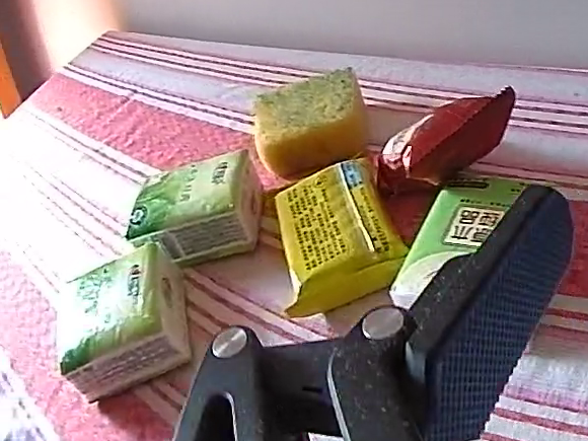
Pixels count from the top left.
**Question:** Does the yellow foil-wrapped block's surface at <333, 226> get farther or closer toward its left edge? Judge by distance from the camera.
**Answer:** farther

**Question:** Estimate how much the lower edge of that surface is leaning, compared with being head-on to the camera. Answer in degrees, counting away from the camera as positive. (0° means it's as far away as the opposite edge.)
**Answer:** -45

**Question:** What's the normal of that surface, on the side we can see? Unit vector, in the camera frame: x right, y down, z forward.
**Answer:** x=-0.40, y=-0.66, z=-0.64

